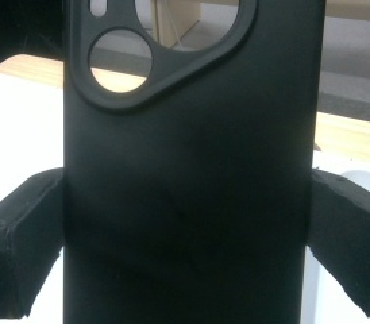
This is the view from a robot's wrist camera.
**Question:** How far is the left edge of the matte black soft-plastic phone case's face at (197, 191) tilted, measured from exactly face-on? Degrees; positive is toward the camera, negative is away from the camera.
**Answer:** 7

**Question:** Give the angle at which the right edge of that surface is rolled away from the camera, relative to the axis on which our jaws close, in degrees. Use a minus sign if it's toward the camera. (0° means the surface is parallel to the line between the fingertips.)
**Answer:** -1

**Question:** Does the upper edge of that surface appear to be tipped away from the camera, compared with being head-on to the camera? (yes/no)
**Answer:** No.

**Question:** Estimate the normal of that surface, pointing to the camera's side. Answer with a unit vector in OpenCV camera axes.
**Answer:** x=0.07, y=0.14, z=-0.99

